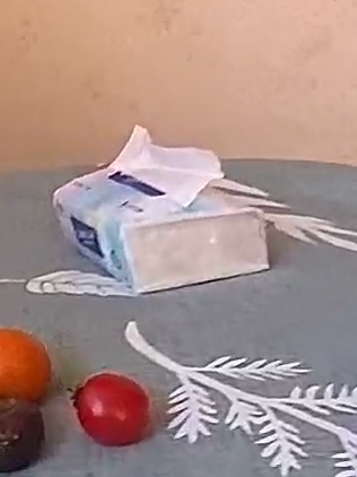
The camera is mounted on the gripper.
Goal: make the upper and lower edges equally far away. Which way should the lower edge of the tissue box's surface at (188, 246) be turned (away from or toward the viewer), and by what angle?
Turn it toward the viewer by 13 deg.

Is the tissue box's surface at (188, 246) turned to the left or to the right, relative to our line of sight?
To the right.

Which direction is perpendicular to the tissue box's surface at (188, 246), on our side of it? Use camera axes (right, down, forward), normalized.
[0.41, 0.19, -0.89]

